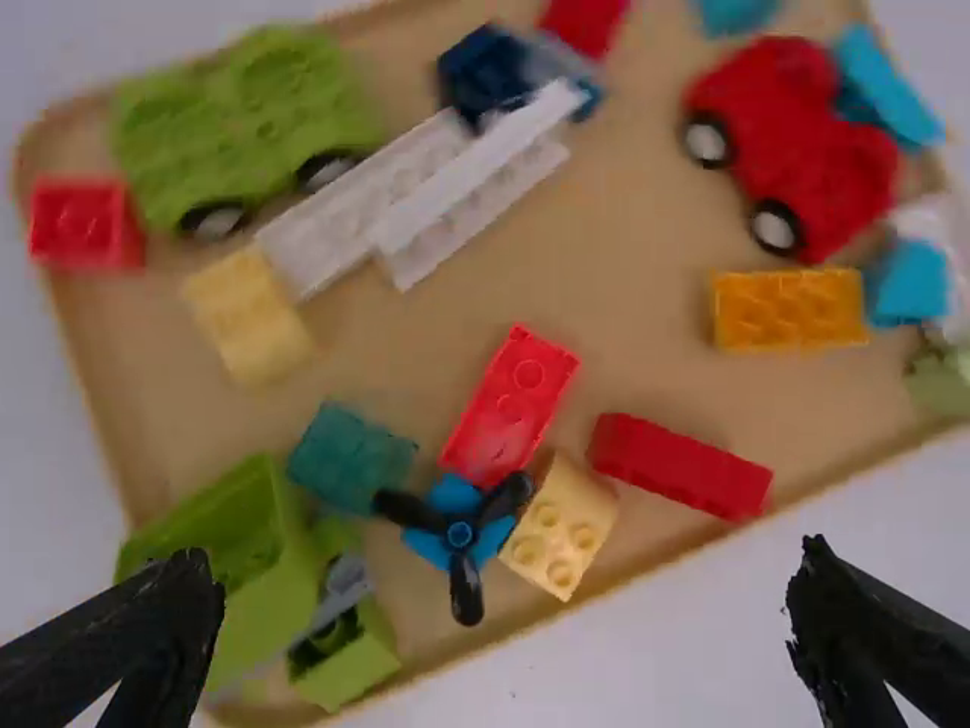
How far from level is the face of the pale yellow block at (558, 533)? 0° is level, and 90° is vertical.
6°.

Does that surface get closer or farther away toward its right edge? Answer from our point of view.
Farther away.

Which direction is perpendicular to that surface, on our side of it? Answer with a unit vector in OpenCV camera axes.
[0.14, -0.18, -0.97]

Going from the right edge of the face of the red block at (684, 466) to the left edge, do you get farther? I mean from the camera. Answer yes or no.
No.

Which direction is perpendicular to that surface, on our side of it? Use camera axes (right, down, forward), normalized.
[0.07, -0.17, -0.98]

